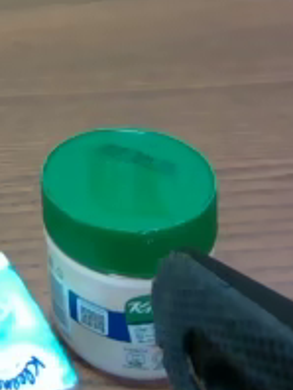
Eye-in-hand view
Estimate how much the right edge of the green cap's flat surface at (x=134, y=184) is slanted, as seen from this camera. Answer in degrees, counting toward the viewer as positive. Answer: 1
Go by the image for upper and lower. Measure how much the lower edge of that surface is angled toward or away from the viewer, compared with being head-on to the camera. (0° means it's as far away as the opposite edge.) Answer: toward by 48 deg
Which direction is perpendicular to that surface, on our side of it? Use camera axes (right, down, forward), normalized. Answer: (-0.01, -0.73, -0.68)
